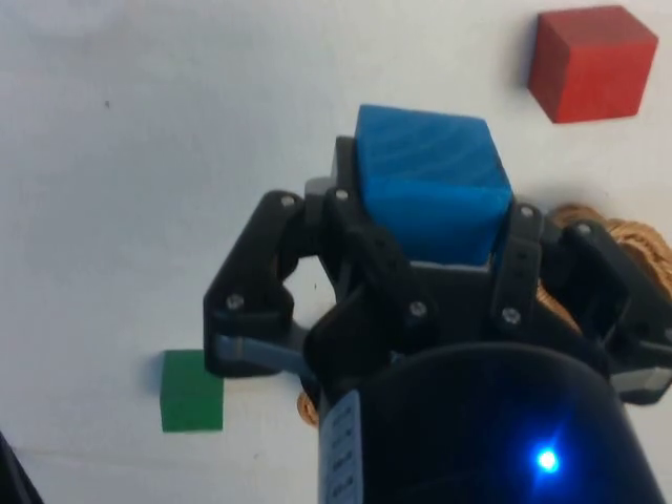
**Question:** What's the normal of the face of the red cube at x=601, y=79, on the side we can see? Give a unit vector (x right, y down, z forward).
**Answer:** [0.07, 0.69, -0.72]

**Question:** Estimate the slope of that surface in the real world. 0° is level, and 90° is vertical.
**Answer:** 3 deg

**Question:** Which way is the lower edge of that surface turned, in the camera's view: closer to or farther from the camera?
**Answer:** farther

